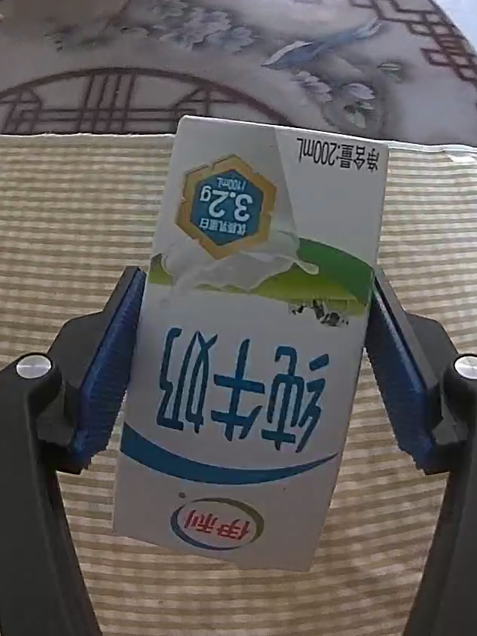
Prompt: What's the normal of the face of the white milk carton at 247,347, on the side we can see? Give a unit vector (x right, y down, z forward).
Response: (-0.08, 0.10, -0.99)

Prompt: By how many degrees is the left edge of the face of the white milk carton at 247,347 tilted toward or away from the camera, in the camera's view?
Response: 3° away from the camera

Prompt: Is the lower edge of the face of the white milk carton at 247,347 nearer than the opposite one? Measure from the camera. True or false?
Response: false

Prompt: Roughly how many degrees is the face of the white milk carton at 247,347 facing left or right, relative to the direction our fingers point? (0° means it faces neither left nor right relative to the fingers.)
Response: 4° left

